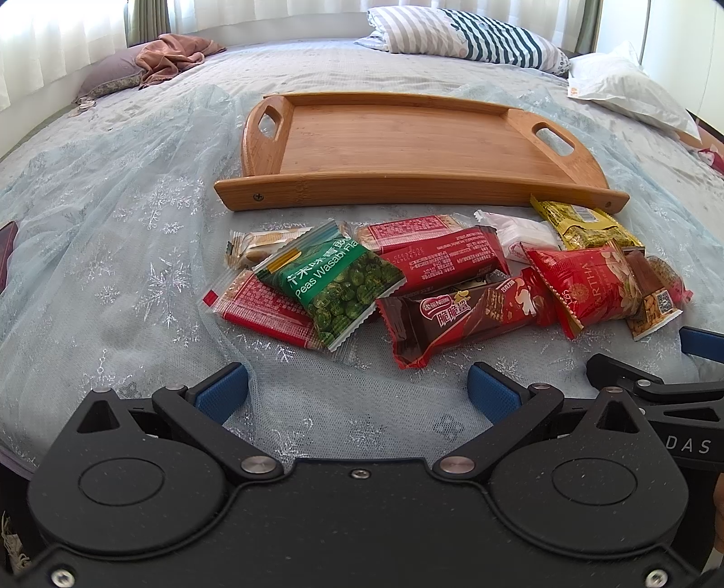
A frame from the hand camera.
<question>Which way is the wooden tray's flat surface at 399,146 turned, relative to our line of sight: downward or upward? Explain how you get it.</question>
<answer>Normal (right, down, forward): (0.04, -0.67, -0.74)
Result: up</answer>
